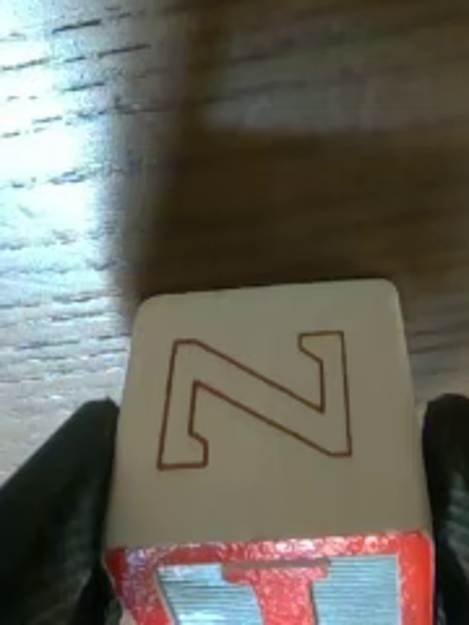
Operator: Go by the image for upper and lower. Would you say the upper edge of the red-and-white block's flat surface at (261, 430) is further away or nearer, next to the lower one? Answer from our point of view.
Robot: further away
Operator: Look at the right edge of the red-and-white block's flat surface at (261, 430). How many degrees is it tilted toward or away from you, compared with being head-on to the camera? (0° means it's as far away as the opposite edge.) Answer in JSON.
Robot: {"direction": "toward", "degrees": 6}
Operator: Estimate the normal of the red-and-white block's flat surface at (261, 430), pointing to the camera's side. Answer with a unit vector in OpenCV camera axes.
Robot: [-0.12, -0.53, -0.84]
